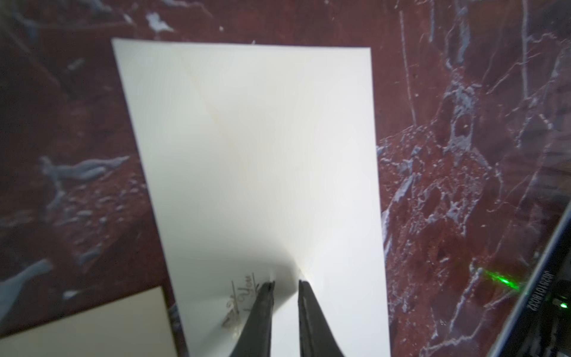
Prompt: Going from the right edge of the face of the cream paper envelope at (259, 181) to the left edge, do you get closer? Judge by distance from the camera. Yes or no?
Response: yes

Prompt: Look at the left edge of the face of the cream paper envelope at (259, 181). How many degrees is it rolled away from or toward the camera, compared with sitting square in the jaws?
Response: toward by 21 degrees

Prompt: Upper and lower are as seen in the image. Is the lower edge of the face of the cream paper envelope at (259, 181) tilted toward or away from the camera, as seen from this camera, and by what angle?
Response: away by 7 degrees

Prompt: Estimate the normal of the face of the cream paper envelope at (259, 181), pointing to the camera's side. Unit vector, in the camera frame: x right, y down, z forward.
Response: [0.37, 0.10, -0.92]

